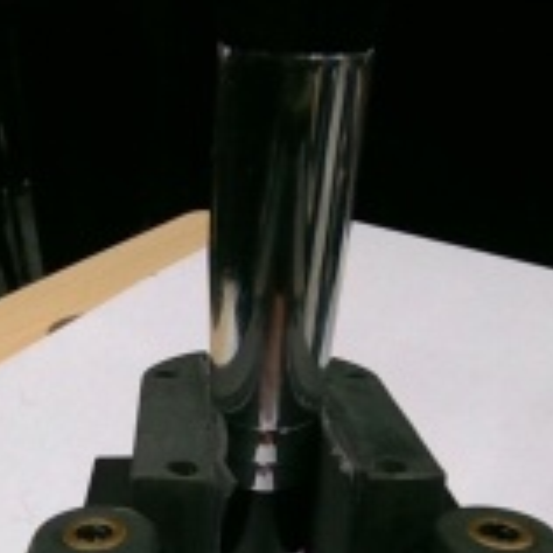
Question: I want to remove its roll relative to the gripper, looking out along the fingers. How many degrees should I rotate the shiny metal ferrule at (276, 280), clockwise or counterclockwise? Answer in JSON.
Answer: {"turn": "CCW", "degrees": 1}

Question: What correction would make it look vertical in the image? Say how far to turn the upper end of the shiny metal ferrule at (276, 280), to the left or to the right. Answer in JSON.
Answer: {"turn": "left", "degrees": 4}

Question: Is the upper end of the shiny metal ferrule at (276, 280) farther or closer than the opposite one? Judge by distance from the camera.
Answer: Closer

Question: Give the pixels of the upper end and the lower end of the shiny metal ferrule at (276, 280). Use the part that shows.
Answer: (290, 48) and (263, 491)

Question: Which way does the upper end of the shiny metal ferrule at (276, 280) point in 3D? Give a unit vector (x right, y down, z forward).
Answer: [0.05, -0.93, -0.36]

